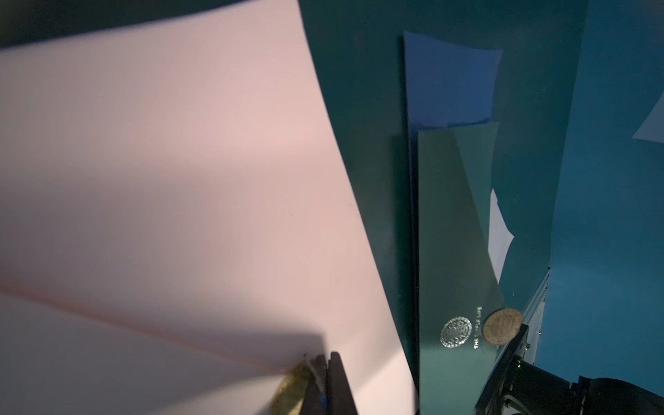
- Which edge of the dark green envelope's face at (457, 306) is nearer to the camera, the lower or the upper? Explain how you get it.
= Normal (right, down, forward): x=0.12, y=0.24, z=-0.96
Result: the upper edge
